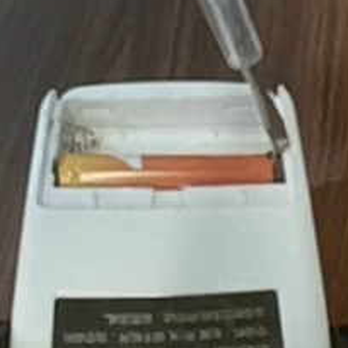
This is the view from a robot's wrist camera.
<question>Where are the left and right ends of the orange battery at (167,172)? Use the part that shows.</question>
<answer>(58,172) and (275,170)</answer>
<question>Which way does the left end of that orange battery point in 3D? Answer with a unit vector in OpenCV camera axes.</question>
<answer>x=-1.00, y=0.01, z=0.03</answer>
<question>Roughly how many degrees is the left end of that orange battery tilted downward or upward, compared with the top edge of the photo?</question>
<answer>0 degrees</answer>
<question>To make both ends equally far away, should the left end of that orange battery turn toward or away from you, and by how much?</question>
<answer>Turn it 2 degrees toward me</answer>
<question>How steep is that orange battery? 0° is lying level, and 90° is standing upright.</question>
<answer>34 degrees</answer>
